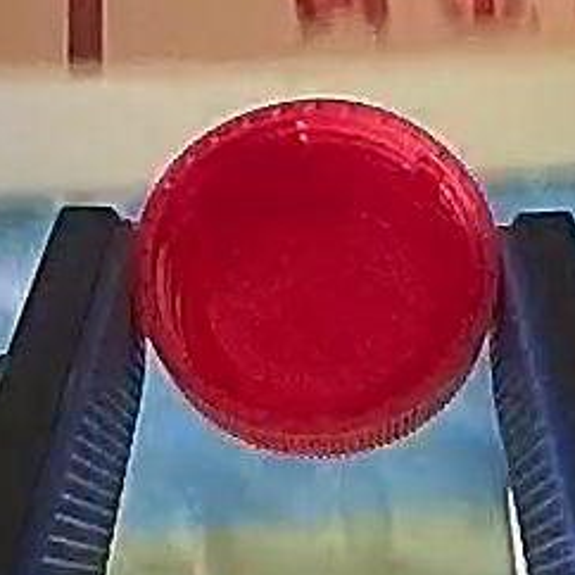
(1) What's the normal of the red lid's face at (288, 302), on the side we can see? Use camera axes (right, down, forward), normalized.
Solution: x=0.01, y=-0.33, z=-0.94
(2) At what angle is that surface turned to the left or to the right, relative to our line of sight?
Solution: 1° right.
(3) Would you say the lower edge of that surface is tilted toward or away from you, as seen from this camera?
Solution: Toward.
